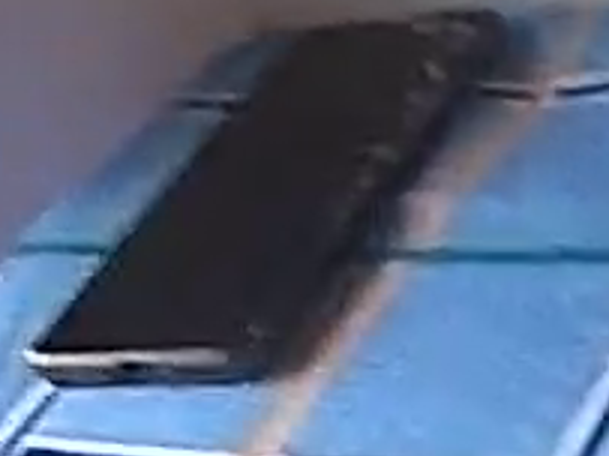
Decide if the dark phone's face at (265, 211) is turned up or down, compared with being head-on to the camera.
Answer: Up.
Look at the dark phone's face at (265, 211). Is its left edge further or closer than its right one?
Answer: Further.
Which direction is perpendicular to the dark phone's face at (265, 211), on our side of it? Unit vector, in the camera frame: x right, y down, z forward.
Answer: [-0.35, -0.82, -0.45]
